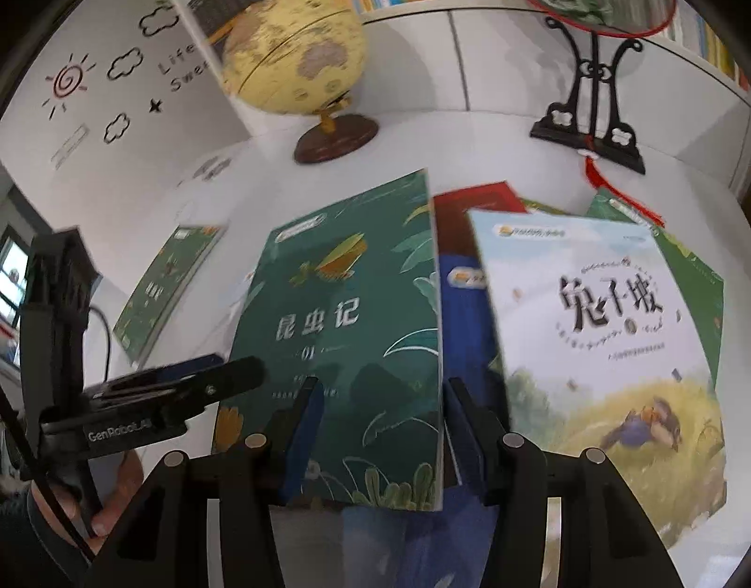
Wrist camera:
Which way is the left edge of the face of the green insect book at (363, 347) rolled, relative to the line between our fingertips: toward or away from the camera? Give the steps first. Normal (right, down, forward): x=-0.45, y=-0.56, z=-0.70
Line between the fingertips: x=1.00, y=0.00, z=-0.01
Result: away from the camera
